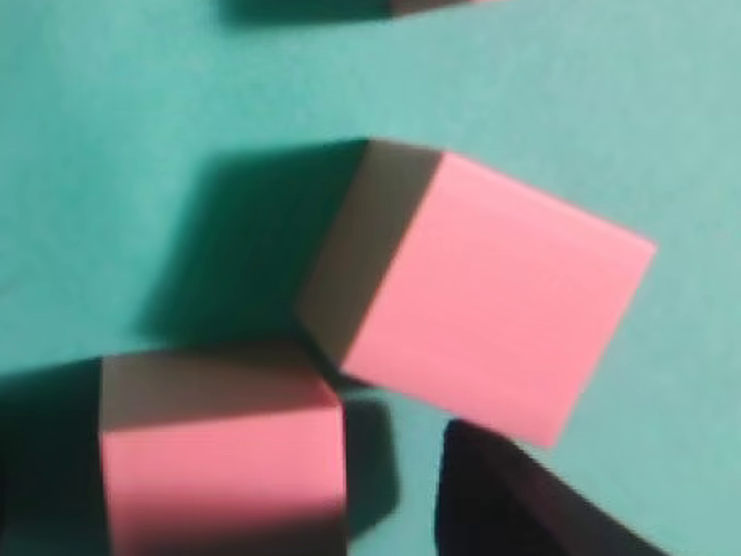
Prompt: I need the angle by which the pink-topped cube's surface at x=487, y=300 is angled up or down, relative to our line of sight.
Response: Down by 15 degrees

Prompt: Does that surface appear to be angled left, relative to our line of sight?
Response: No

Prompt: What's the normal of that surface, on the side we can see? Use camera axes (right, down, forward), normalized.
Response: x=0.27, y=0.21, z=-0.94

